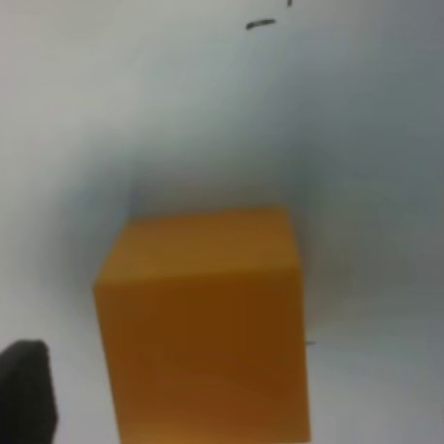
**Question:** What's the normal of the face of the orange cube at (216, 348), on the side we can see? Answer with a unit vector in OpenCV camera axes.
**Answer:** [0.07, 0.23, -0.97]

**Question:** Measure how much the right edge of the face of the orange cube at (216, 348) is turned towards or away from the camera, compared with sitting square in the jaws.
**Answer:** Away by 3°

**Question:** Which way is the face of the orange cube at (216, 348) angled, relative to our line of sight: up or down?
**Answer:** Down

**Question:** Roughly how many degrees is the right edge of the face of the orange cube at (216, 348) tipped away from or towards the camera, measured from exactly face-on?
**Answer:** Away by 4°

